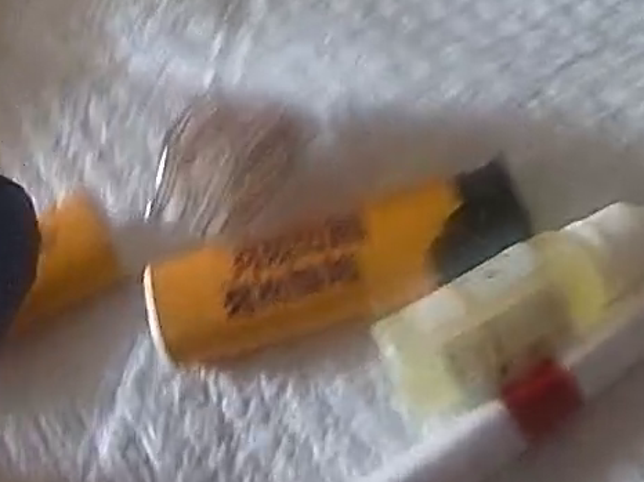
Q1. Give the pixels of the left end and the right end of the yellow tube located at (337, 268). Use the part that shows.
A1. (152, 331) and (520, 194)

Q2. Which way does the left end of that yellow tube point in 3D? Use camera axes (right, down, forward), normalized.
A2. (-0.93, 0.36, 0.03)

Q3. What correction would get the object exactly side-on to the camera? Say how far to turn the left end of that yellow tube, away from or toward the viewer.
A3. Turn it toward the viewer by 1 degree

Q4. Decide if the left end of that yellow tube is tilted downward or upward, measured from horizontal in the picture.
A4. Down

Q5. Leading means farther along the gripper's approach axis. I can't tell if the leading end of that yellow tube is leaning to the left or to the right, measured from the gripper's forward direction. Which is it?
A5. Right

